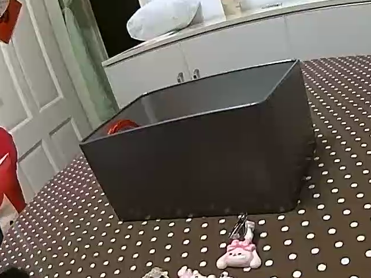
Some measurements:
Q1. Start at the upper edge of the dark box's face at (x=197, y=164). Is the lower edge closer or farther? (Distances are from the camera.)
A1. farther

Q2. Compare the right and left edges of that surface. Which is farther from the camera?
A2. left

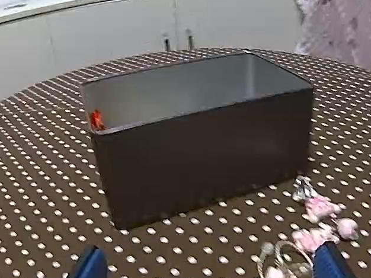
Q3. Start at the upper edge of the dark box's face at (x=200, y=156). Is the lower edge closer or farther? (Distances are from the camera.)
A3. farther

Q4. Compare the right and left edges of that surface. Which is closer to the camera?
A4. left

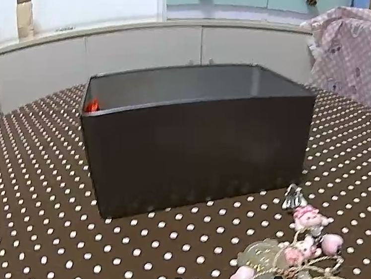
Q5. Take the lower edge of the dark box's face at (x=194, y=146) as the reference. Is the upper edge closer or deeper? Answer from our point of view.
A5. closer

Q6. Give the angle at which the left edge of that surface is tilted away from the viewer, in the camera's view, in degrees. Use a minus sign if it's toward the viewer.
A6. -17

